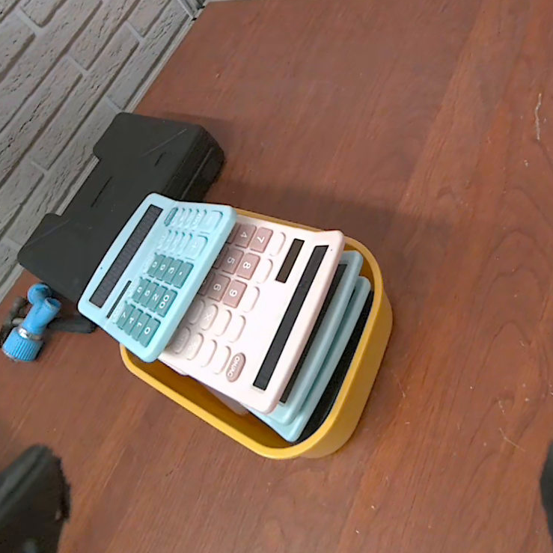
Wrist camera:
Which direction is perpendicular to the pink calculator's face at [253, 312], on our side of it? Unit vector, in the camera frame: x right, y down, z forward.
x=-0.47, y=-0.45, z=-0.76

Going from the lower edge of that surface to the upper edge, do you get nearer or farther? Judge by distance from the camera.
farther

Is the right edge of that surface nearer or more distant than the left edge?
nearer

